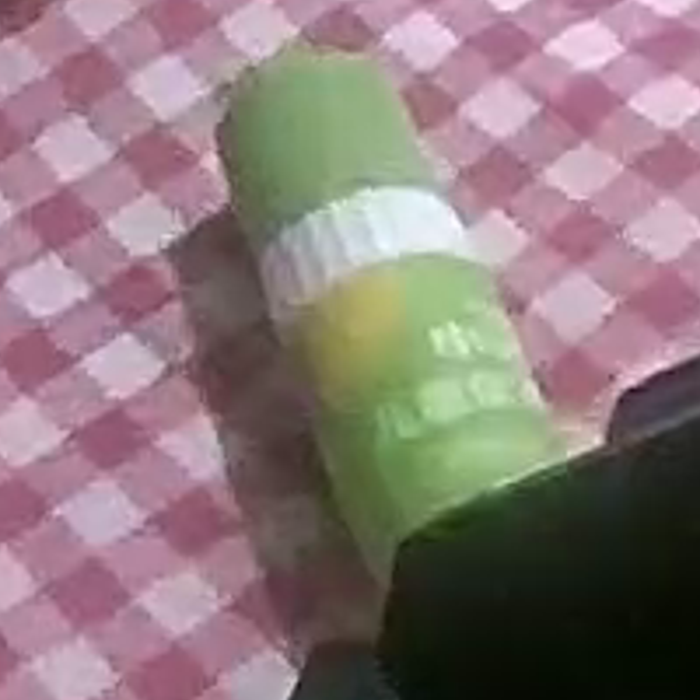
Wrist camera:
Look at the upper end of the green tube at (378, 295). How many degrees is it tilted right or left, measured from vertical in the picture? 21° left.
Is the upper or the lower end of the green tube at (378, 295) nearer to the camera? Lower.
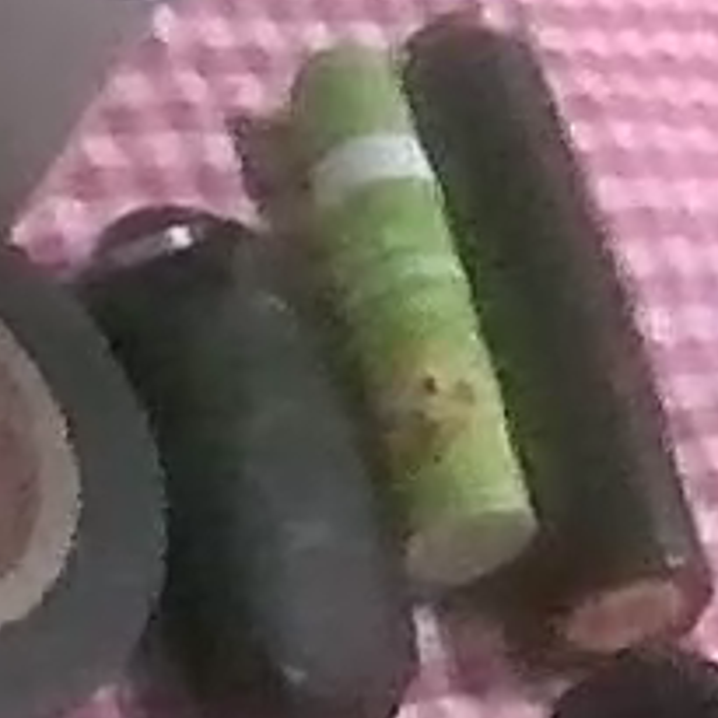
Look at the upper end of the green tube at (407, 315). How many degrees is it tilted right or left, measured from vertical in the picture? 17° left.
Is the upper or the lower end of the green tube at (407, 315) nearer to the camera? Lower.
